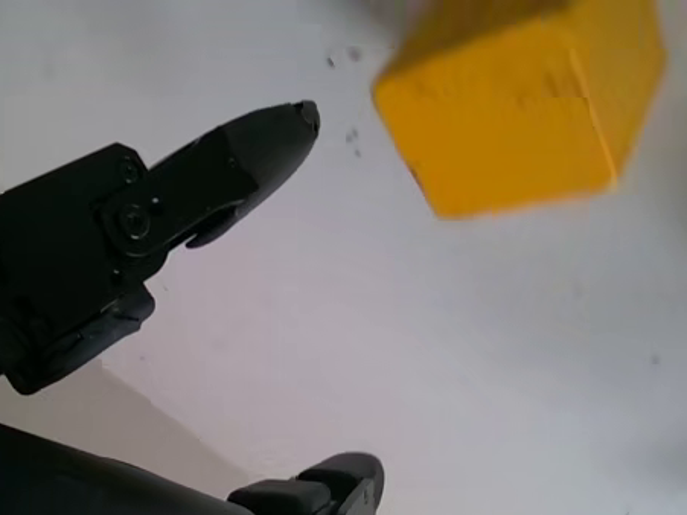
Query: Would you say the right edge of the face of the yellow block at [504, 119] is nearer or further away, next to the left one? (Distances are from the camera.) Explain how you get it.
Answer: Normal (right, down, forward): [-0.45, 0.65, -0.61]
Result: nearer
